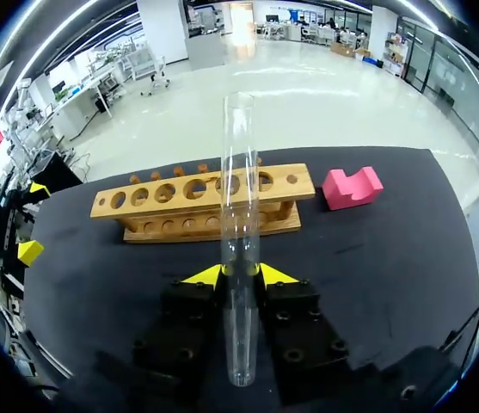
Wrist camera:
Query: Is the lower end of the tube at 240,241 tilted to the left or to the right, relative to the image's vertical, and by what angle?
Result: right by 1 deg
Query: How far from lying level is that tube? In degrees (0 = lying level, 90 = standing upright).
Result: 22 deg
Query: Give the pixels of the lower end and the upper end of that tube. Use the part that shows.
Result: 245,385 and 237,93
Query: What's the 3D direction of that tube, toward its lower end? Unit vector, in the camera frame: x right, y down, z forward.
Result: [0.02, 0.99, -0.15]
